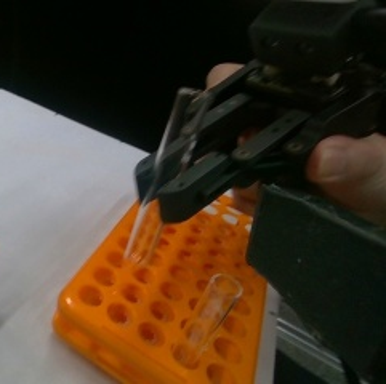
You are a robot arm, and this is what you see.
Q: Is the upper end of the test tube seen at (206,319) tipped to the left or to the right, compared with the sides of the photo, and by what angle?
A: right by 31 degrees
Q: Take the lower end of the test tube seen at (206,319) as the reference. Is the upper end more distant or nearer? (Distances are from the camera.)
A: nearer
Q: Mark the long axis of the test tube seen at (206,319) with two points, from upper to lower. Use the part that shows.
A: (231,275) and (179,363)
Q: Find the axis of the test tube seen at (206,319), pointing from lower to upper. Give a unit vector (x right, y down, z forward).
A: (0.25, -0.75, -0.62)
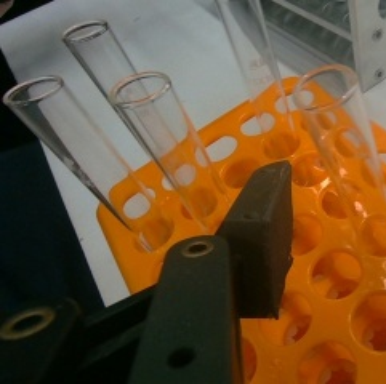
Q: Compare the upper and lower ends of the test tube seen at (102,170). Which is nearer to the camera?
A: upper
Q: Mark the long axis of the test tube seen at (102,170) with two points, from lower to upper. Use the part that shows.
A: (166,241) and (23,82)
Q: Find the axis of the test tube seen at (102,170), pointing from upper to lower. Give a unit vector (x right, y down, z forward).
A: (0.38, 0.63, 0.67)
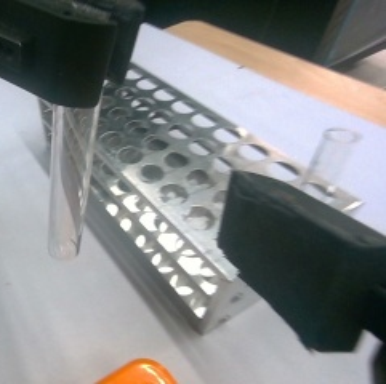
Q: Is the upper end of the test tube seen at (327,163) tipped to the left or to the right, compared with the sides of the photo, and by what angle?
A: right by 23 degrees
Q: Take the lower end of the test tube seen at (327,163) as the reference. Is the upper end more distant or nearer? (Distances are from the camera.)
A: nearer
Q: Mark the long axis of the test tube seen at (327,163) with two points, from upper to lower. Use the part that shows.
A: (342,128) and (312,196)
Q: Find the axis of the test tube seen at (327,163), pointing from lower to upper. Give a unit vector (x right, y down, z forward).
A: (0.05, -0.70, -0.71)
